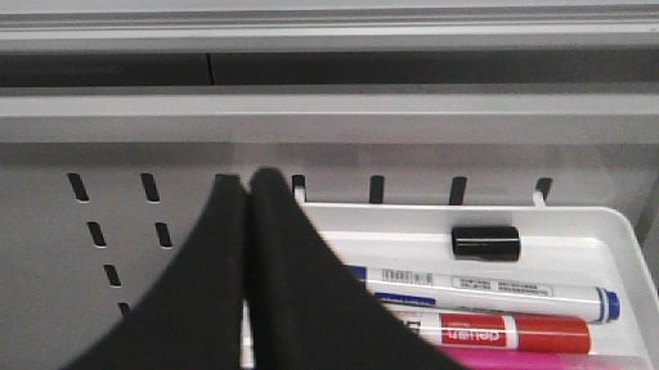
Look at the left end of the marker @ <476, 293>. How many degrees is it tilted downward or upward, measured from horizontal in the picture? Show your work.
Ends: left <350, 282>; right <619, 305>
Result: 5° upward

